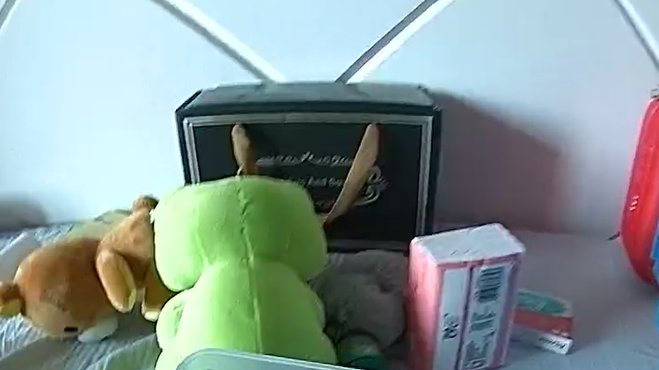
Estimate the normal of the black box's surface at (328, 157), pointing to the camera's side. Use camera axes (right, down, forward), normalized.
(-0.03, 0.35, -0.94)
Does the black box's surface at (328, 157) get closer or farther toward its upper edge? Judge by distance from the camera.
closer
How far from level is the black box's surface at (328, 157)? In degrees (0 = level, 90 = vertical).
89°
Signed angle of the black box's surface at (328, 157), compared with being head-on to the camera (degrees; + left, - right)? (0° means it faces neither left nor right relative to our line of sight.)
2
